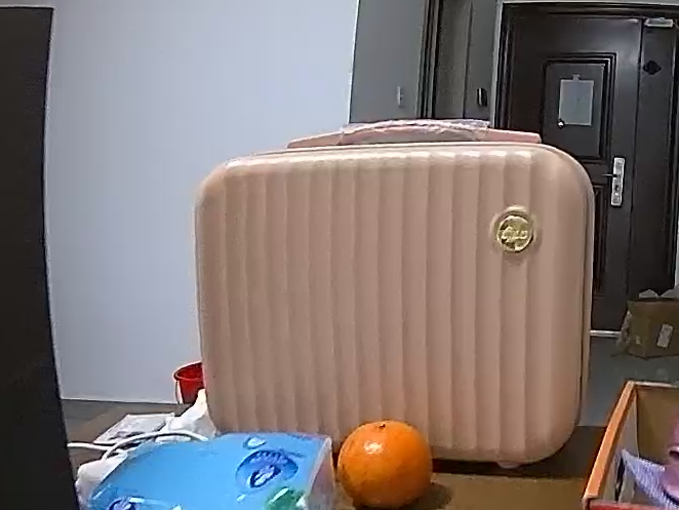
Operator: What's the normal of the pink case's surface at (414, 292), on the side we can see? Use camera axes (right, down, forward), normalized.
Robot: x=-0.36, y=0.08, z=-0.93
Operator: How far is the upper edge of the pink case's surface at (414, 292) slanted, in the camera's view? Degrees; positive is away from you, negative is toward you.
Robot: -8
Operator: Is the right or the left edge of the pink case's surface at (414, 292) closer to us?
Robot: right
